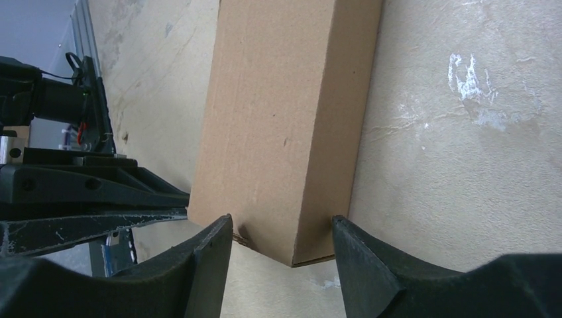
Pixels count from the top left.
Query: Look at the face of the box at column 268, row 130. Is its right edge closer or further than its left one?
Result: closer
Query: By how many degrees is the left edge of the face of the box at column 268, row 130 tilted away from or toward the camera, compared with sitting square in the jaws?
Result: 38 deg away from the camera
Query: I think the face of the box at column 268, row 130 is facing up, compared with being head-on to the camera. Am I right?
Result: yes
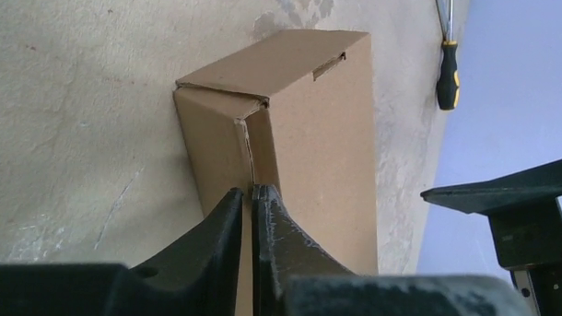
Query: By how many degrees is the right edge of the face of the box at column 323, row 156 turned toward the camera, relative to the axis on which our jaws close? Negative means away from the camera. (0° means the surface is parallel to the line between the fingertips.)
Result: -53
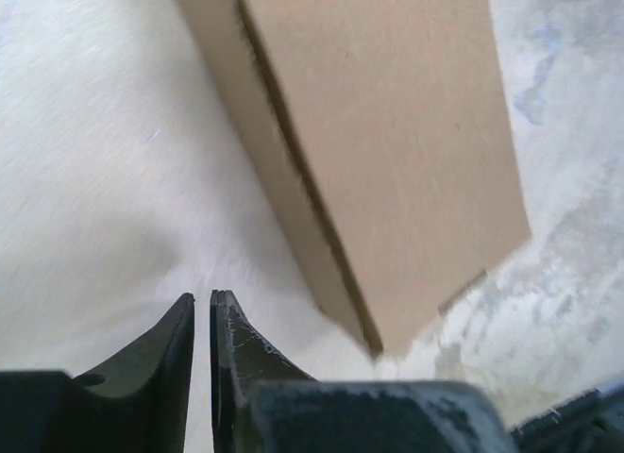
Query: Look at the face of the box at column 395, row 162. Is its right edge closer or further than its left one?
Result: further
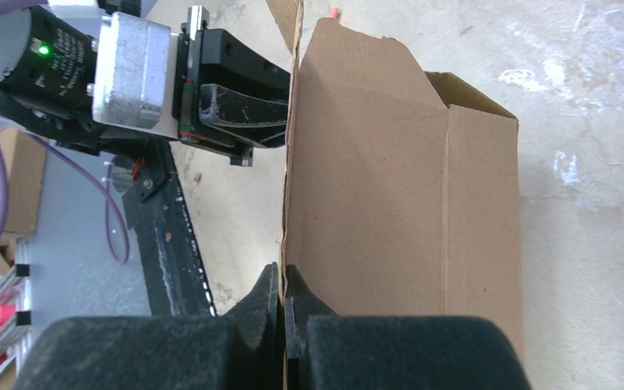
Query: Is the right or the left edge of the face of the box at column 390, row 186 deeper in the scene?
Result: the right edge
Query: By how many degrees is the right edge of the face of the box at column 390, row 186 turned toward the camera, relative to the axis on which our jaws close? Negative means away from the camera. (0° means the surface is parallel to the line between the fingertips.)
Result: -13
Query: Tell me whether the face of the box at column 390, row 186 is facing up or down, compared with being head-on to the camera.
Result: up
